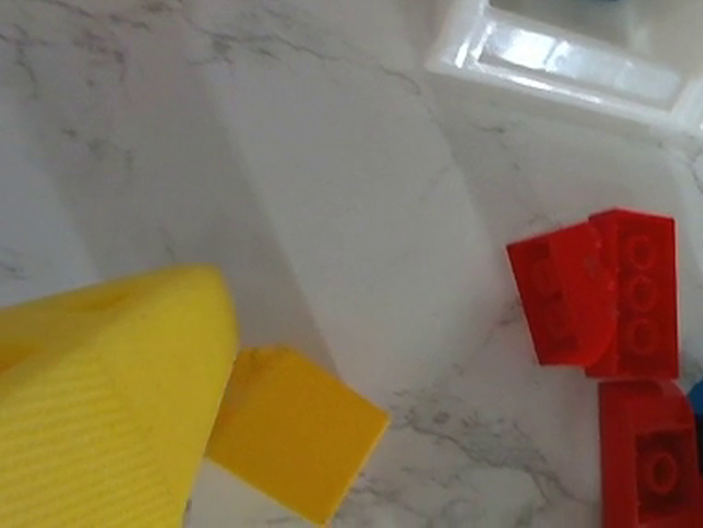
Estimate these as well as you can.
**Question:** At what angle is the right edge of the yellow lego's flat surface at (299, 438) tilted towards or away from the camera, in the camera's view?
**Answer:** 13° away from the camera

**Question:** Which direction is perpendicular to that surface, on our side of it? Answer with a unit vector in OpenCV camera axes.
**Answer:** x=0.26, y=-0.07, z=-0.96

